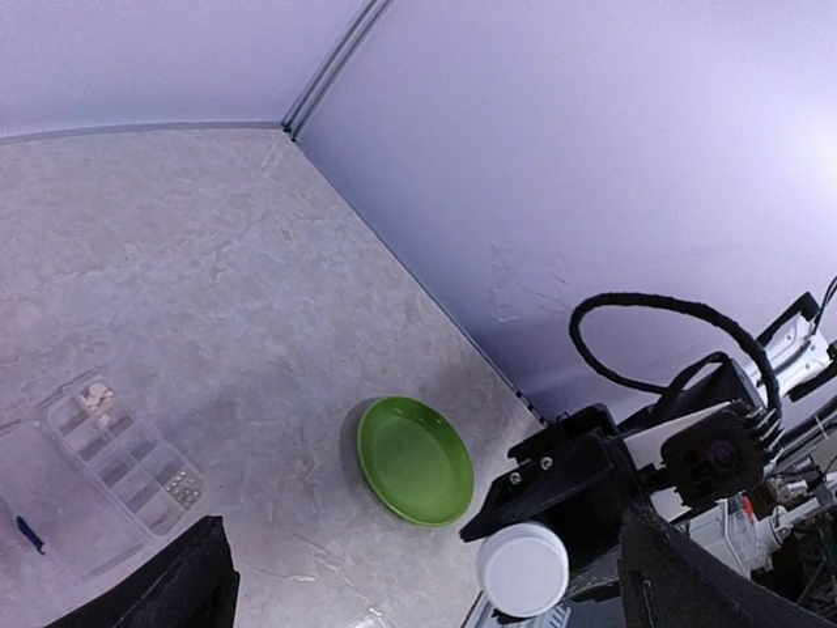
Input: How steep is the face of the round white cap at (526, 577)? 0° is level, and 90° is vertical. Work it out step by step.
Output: Normal (right, down, forward): x=-0.15, y=-0.38, z=-0.91
Up: x=0.60, y=-0.60, z=-0.53
Result: 52 degrees.
